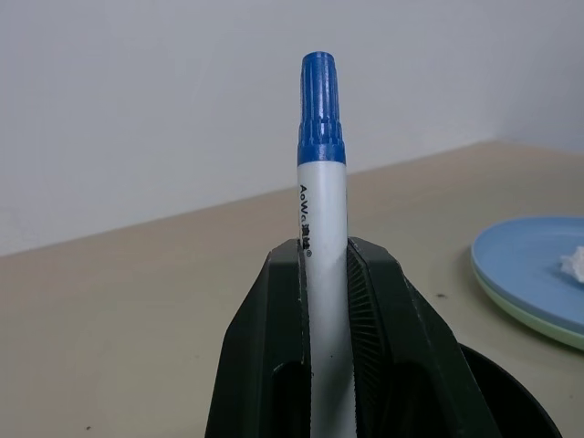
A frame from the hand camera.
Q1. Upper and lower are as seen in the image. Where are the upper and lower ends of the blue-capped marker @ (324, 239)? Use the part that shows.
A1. (315, 52) and (332, 437)

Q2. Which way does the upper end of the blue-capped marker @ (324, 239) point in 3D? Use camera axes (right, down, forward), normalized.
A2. (-0.02, -0.96, 0.26)

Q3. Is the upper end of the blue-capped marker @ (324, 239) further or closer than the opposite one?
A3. further

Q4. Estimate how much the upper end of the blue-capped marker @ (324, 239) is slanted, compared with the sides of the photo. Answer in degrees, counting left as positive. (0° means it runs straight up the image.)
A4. 3

